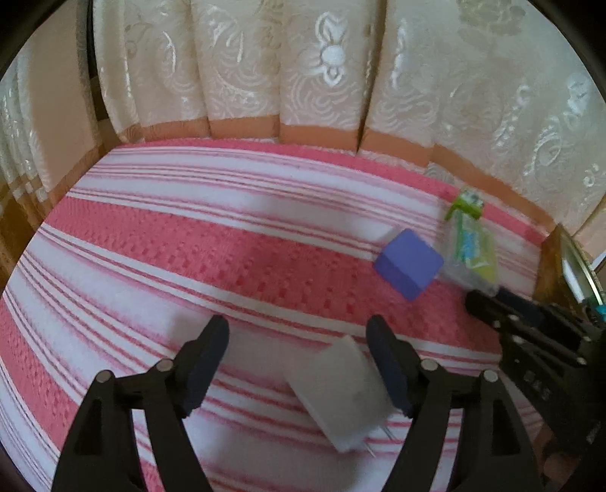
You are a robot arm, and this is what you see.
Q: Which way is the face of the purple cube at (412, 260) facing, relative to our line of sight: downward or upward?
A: upward
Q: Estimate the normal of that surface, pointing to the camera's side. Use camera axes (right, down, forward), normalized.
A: [0.09, -0.62, -0.78]
